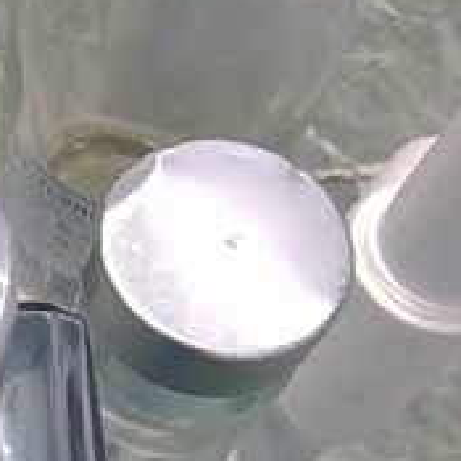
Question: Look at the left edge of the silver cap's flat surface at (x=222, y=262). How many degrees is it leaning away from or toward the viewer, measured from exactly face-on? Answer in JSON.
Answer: {"direction": "toward", "degrees": 16}

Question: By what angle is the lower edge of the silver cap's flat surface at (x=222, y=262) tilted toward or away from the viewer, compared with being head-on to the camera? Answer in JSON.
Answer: {"direction": "toward", "degrees": 31}

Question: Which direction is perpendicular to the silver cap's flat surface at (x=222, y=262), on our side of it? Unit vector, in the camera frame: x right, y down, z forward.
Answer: (0.24, -0.52, -0.82)

